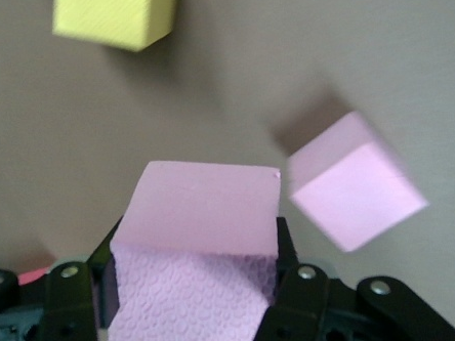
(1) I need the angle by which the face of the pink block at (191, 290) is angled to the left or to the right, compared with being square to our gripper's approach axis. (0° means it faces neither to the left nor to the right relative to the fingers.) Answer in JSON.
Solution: {"direction": "left", "degrees": 3}
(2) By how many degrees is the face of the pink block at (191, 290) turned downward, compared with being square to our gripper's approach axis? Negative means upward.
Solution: 5
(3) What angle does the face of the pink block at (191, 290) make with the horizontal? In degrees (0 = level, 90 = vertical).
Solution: 10°
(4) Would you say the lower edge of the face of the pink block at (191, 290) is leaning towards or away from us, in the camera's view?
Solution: Away
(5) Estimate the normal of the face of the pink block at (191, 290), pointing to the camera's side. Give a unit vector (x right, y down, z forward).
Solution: [-0.05, 0.34, -0.94]
